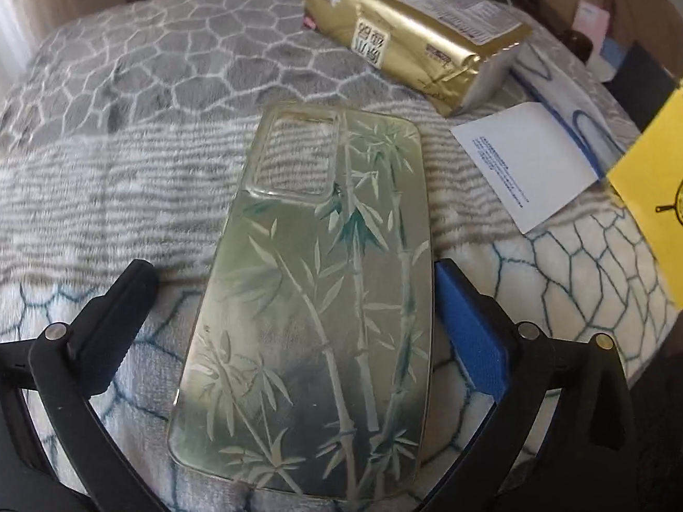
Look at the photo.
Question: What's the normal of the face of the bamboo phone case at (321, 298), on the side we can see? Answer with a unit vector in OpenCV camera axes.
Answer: (0.12, -0.48, -0.87)

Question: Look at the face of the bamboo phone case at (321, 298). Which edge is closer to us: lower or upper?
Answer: the lower edge

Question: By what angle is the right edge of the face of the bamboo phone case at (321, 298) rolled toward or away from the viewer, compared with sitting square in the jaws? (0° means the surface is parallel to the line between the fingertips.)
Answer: toward the viewer by 1°

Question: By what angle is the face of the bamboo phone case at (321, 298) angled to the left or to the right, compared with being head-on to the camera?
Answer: to the right by 4°

